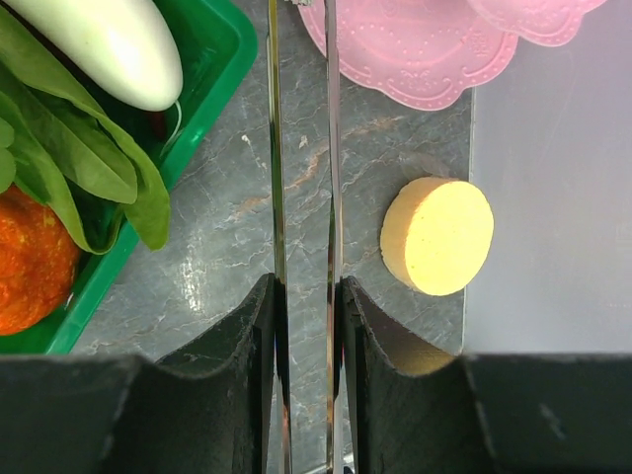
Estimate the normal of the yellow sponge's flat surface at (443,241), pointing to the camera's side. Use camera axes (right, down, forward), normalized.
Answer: (0.42, 0.19, -0.89)
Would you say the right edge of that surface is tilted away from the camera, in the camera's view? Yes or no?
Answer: yes
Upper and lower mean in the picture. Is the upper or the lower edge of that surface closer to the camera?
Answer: upper
